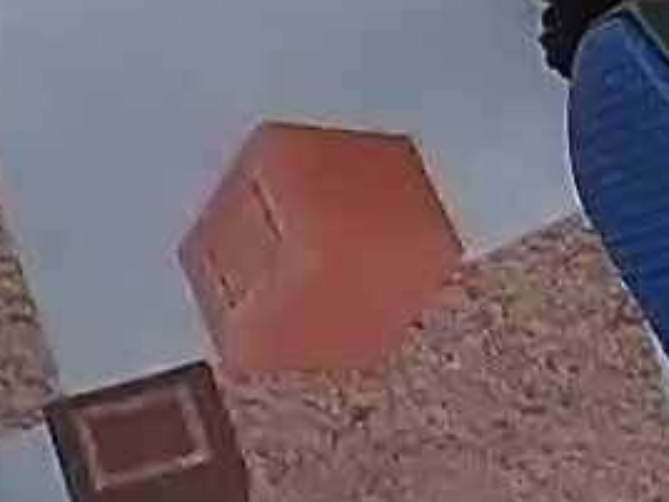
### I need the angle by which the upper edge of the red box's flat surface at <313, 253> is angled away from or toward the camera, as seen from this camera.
13 degrees toward

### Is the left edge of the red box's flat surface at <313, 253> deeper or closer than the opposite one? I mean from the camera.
closer

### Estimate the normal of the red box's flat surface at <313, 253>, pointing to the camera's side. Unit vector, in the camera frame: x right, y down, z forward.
[0.21, 0.21, -0.95]

